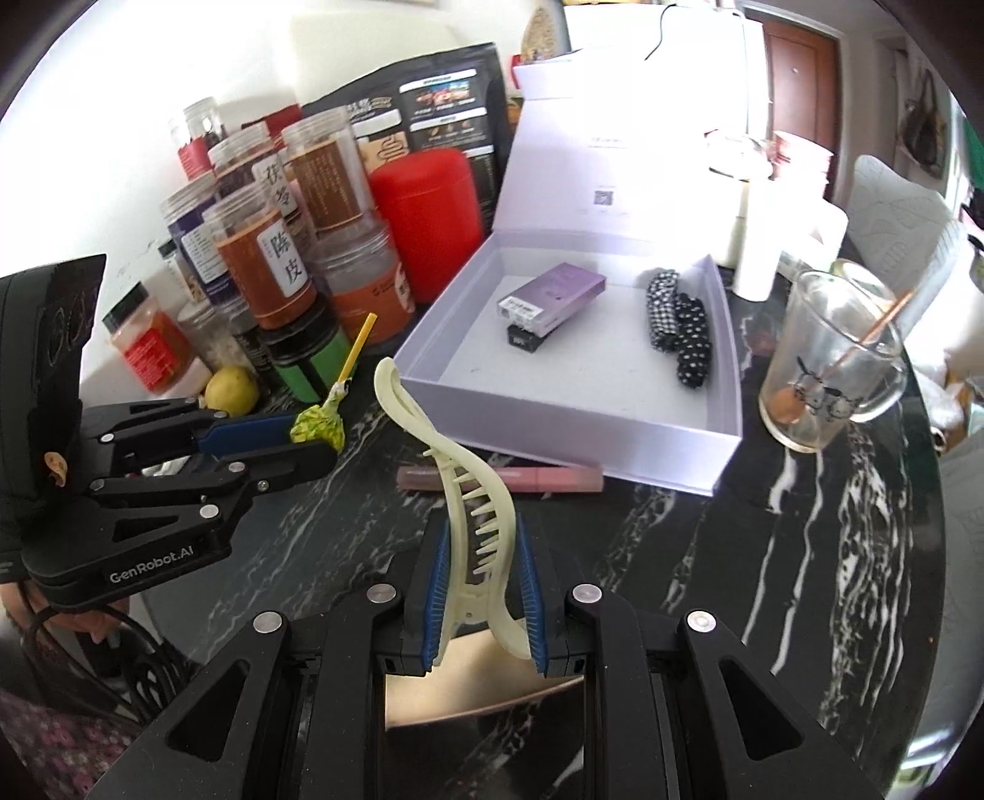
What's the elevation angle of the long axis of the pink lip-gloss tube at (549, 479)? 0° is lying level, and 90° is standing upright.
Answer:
1 degree
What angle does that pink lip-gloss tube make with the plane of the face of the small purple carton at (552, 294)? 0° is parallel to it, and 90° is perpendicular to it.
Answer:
0 degrees
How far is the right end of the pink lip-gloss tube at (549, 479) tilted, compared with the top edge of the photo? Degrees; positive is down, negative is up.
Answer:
-1
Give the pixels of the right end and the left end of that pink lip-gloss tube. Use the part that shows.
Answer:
(604, 478) and (495, 480)
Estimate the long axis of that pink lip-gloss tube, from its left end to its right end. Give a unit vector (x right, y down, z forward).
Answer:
x=0.98, y=-0.04, z=-0.18
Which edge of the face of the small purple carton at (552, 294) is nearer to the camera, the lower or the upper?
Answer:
The lower edge
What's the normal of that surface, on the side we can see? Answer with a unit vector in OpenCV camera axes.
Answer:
x=-0.16, y=-0.65, z=-0.74
